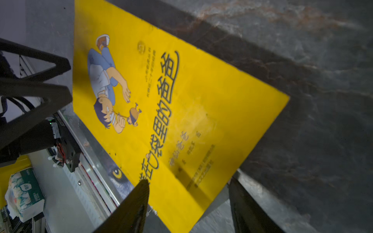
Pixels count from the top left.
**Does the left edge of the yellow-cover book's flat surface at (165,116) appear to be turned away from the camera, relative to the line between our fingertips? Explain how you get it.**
Normal (right, down, forward): (-0.51, 0.19, -0.84)
Line between the fingertips: (1.00, 0.00, 0.00)
Result: Yes.

